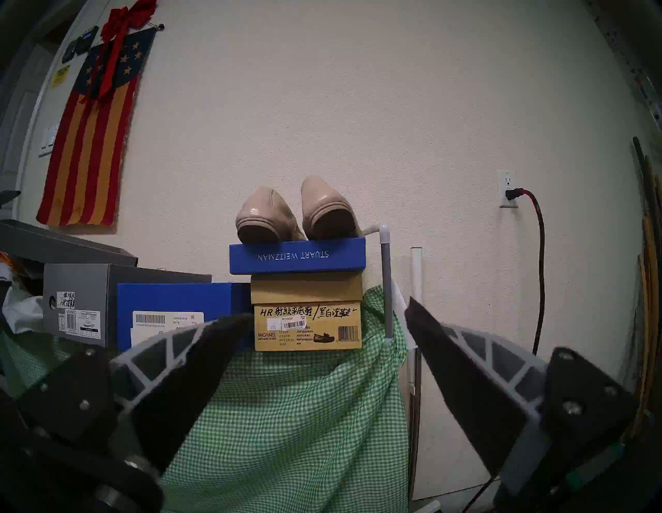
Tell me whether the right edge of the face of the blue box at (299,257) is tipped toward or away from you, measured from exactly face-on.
toward
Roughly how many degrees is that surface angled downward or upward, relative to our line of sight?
down by 3 degrees
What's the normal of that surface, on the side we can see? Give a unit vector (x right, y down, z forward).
[-0.10, 0.04, -0.99]
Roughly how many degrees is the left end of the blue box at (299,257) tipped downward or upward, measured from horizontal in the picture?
down by 3 degrees
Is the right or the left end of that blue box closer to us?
right
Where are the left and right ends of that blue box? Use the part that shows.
(229,262) and (365,253)
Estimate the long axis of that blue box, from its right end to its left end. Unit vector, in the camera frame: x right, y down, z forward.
[-0.99, 0.06, 0.10]
